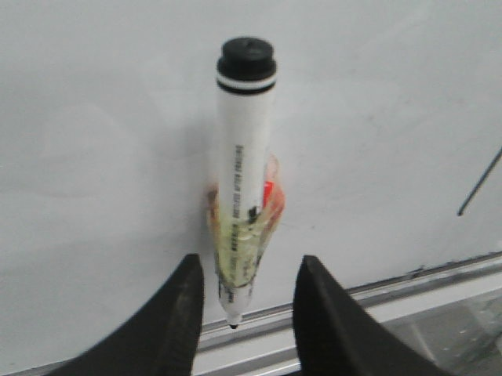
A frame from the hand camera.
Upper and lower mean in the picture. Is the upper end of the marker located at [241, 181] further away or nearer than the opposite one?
Nearer
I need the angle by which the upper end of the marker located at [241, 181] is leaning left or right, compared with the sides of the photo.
4° right
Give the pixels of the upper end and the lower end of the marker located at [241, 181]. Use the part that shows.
[251, 37] and [231, 327]
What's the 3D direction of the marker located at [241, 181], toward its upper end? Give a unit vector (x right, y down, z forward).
(0.07, -0.74, -0.67)
